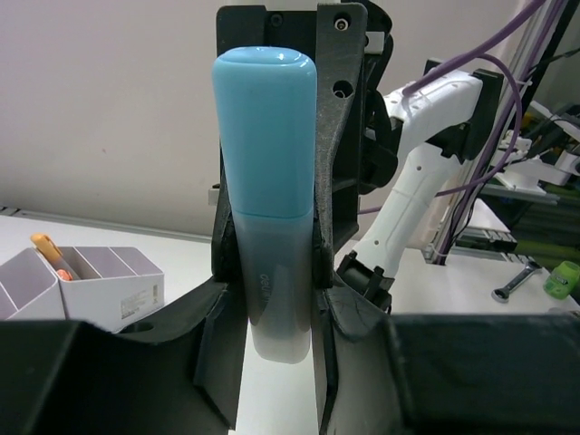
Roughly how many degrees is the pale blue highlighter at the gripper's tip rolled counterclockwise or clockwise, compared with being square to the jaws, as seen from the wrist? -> 1 deg counterclockwise.
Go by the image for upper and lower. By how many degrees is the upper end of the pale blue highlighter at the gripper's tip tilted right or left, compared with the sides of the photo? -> 3 deg left.
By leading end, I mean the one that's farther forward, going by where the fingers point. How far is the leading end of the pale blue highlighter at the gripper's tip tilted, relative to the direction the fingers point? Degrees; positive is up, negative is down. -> 73
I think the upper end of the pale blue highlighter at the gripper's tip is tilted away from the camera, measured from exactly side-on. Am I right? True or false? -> False.
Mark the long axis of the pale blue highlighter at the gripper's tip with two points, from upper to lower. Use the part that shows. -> (263, 46) and (282, 364)
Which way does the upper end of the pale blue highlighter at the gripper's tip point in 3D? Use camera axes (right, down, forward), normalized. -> [-0.02, -0.84, -0.55]
